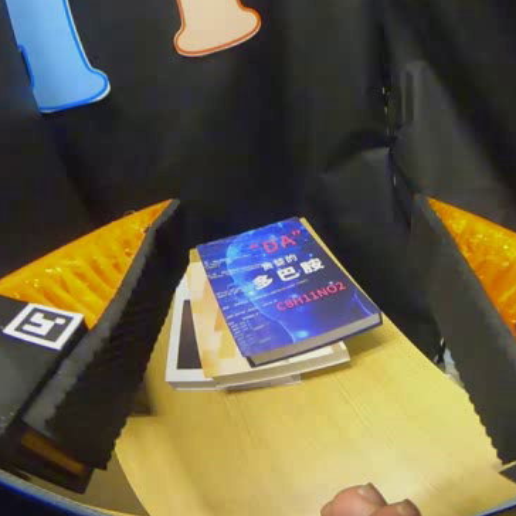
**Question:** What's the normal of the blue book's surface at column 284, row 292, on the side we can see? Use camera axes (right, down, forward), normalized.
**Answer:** x=-0.28, y=-0.68, z=-0.67

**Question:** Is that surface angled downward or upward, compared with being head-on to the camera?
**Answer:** up

